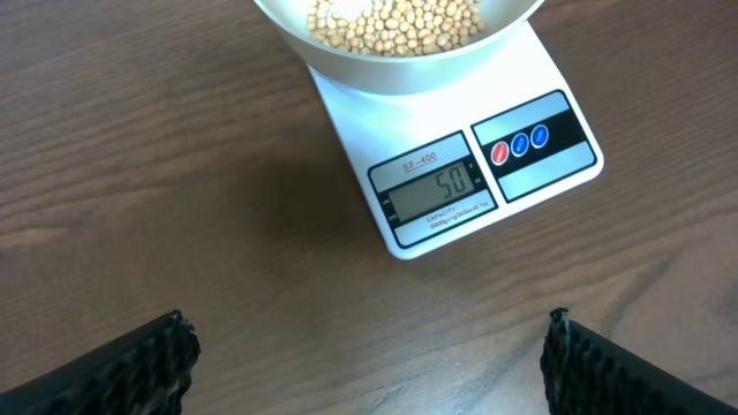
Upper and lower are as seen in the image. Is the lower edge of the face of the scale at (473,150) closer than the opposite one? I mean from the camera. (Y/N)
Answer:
Y
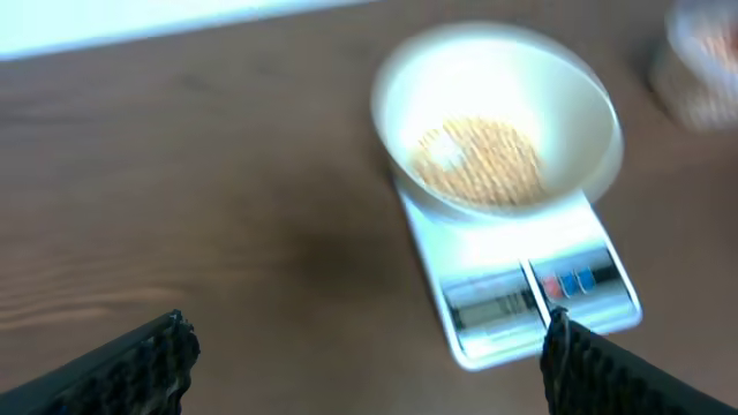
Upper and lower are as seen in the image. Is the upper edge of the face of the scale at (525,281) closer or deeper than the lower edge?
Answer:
deeper
